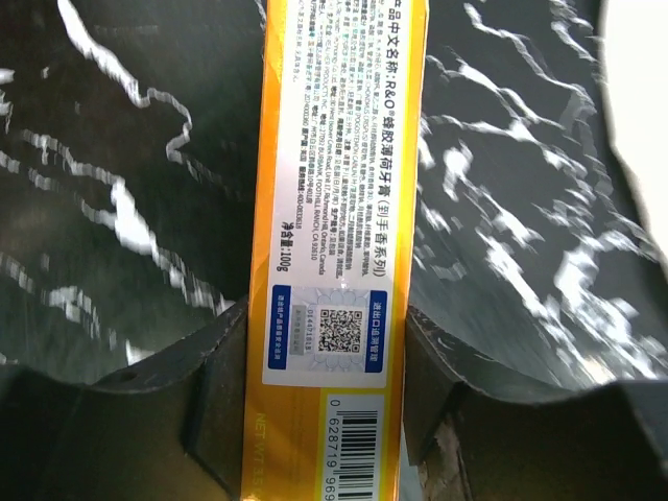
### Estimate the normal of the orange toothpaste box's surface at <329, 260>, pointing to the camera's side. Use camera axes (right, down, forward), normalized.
(0.06, 0.00, -1.00)

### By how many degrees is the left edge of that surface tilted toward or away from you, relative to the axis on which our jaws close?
3° toward me

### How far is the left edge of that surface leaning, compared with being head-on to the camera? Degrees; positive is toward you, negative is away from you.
3

